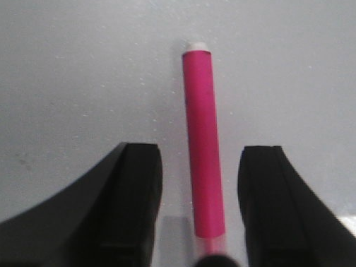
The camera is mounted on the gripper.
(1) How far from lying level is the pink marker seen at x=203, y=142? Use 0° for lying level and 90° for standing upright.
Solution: 4 degrees
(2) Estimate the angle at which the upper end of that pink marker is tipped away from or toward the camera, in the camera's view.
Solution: 6 degrees toward the camera
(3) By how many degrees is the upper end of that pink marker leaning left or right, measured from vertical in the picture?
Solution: 4 degrees left
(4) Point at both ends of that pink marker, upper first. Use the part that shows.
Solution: x=197, y=42 and x=210, y=253
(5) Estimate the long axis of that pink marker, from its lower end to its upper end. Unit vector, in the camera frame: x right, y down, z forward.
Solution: [-0.06, -1.00, -0.06]
